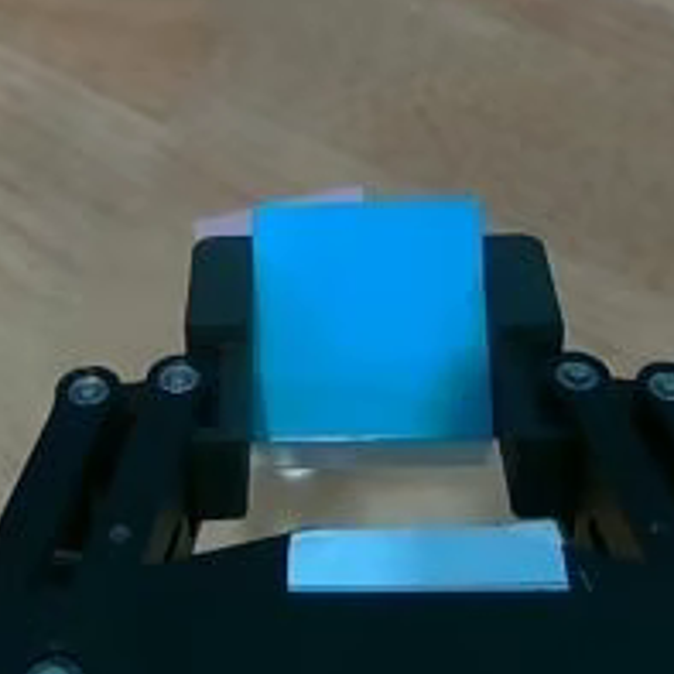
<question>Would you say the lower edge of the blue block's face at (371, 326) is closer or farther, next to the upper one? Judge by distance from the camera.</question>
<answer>Closer.</answer>
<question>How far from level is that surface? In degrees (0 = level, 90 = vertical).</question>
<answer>3°.</answer>
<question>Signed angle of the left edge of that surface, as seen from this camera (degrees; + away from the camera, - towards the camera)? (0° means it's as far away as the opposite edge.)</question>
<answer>2</answer>
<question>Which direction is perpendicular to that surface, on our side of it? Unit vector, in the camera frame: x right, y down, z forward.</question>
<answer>x=-0.06, y=-0.28, z=-0.96</answer>
